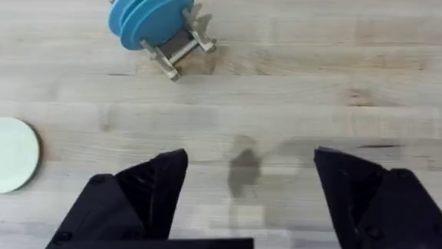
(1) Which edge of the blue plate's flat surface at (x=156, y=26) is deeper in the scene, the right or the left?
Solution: Right.
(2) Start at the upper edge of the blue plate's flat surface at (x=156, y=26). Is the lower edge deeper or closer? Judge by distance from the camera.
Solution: Deeper.
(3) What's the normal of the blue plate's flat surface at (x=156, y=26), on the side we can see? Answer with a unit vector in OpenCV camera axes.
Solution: (0.60, 0.80, -0.06)
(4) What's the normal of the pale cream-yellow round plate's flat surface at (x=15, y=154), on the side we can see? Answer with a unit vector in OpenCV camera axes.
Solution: (-0.17, -0.13, -0.98)
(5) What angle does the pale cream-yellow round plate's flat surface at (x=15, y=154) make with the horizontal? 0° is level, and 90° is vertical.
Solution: 1 degree.
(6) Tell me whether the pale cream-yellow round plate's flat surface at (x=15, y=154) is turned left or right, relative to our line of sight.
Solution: Left.
